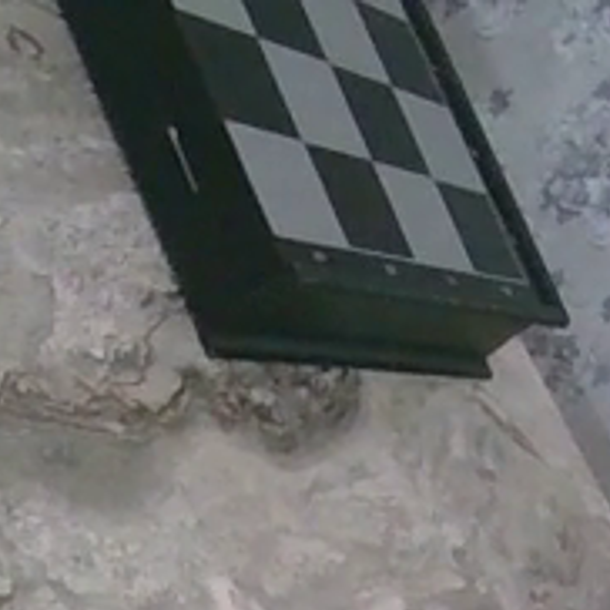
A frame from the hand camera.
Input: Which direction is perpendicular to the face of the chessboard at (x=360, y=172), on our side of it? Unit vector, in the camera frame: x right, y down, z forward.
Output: x=0.69, y=-0.54, z=-0.48
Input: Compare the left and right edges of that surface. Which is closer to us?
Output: Left
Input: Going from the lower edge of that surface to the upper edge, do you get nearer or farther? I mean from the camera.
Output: Farther
